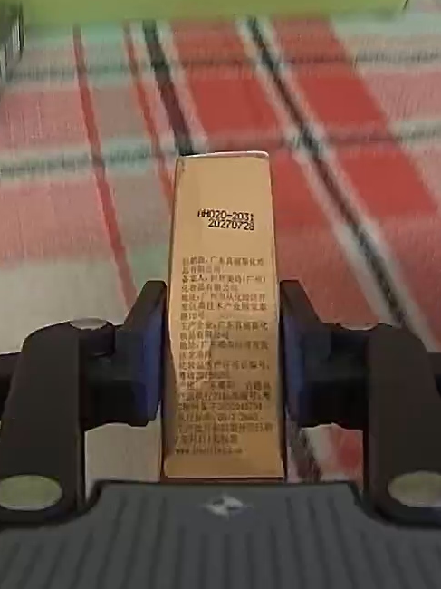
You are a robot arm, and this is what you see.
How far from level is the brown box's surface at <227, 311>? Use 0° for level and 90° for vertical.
14 degrees.

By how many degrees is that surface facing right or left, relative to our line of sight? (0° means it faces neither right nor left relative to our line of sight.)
4 degrees left.

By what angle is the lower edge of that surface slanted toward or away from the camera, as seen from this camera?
27 degrees toward.

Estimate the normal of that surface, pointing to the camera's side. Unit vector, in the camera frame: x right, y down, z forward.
(-0.07, -0.47, -0.88)

